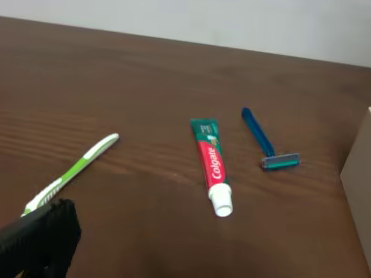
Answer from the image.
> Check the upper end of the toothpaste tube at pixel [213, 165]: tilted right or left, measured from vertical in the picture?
left
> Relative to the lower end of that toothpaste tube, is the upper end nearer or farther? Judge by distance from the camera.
farther
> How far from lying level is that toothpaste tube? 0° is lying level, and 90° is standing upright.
1 degree
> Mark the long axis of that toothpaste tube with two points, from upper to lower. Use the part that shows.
[203, 116] and [225, 216]
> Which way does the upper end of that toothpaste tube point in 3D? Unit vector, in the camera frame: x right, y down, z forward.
(-0.08, -0.63, 0.77)
